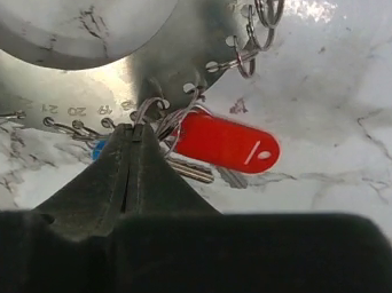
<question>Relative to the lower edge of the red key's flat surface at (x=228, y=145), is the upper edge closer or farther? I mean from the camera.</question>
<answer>Closer.</answer>
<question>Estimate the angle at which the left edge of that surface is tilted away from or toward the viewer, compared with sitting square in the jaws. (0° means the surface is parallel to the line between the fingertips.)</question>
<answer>0°.</answer>
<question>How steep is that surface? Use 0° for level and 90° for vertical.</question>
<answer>6°.</answer>
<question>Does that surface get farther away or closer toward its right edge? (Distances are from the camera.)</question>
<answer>Farther away.</answer>
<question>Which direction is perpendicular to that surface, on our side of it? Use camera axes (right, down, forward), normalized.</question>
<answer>[0.09, 0.59, -0.80]</answer>
